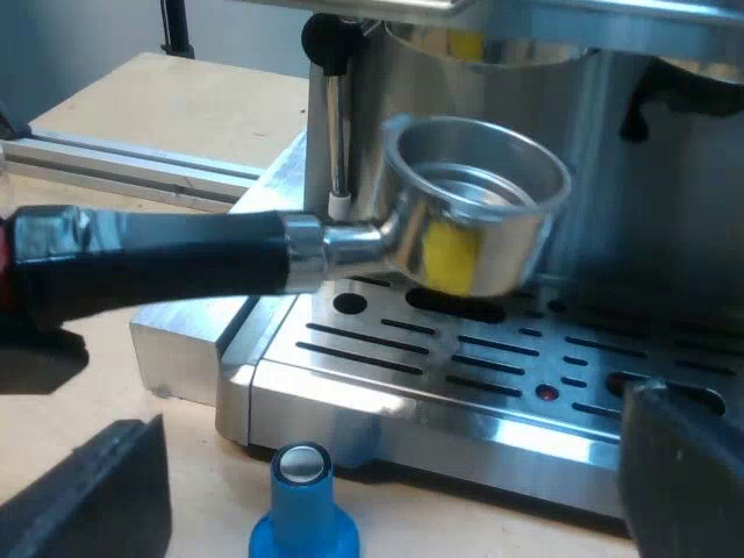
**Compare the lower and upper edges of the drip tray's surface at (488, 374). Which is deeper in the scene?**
The upper edge.

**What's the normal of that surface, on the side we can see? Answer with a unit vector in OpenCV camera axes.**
[0.03, -0.79, -0.62]

